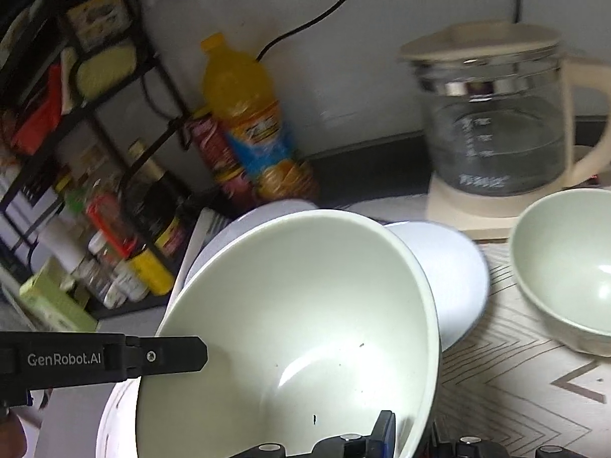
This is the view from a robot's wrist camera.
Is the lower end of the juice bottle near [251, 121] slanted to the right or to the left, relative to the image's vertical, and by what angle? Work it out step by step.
Ends: lower [293, 209]; upper [213, 34]
Result: 25° right
